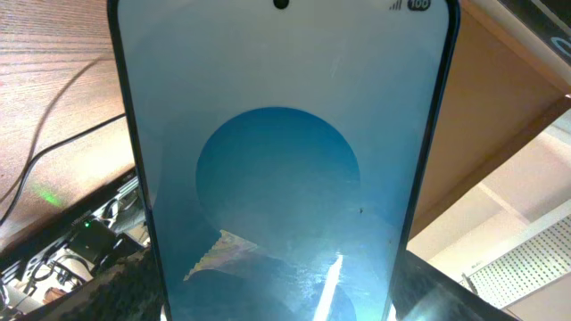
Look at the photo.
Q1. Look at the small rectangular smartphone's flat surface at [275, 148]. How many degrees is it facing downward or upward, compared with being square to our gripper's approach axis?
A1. up by 4°

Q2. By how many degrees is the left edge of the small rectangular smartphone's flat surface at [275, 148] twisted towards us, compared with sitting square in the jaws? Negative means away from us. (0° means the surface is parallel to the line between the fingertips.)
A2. -2

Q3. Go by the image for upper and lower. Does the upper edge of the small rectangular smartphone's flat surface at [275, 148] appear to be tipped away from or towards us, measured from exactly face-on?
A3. towards

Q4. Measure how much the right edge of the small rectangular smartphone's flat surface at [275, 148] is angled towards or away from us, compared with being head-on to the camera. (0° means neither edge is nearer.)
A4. towards by 5°

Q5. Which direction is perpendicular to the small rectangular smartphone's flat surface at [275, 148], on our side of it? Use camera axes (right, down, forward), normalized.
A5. [-0.05, 0.38, -0.93]

